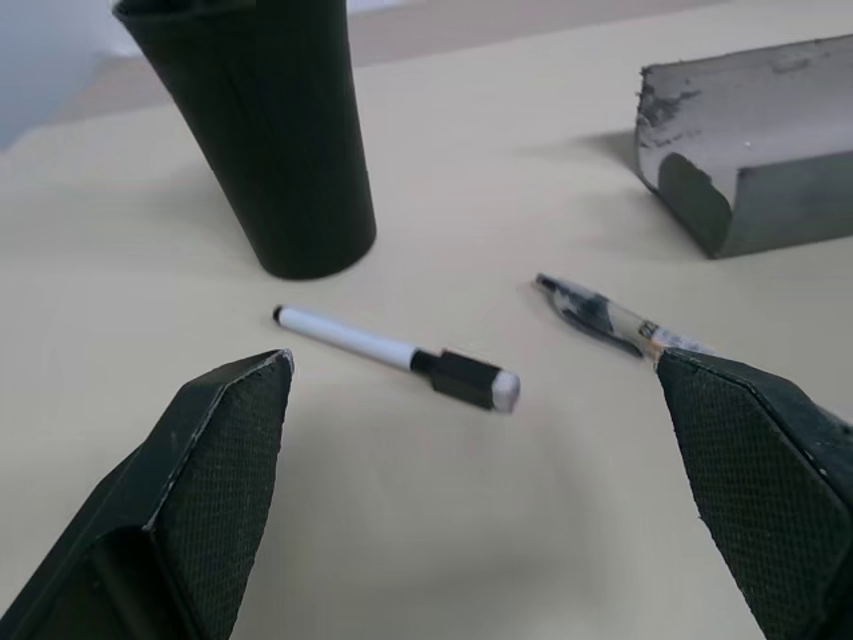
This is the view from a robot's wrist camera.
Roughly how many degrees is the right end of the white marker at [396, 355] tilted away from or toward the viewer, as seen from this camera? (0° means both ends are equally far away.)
Toward the viewer by 34 degrees.
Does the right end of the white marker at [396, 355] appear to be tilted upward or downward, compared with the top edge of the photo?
Downward.
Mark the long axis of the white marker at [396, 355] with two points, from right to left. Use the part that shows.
[518, 397] and [273, 312]
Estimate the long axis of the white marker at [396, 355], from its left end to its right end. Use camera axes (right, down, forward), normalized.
(0.83, 0.25, -0.49)
